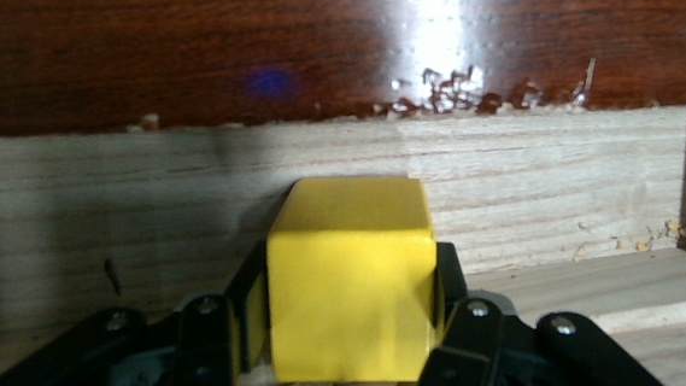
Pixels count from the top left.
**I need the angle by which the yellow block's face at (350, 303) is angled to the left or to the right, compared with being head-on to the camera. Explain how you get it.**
Normal (right, down, forward): x=-0.07, y=0.31, z=-0.95
Result: To the left by 4°.

